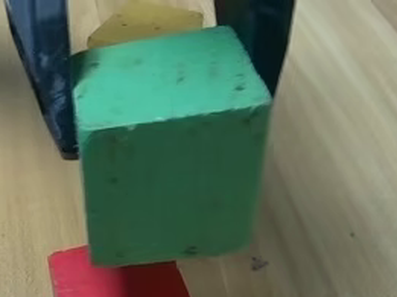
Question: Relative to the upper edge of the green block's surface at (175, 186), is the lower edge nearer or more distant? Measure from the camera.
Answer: more distant

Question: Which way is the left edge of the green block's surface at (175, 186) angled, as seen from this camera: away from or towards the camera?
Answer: towards

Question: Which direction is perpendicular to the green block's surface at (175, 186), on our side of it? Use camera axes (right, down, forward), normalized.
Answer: [0.17, 0.50, -0.85]

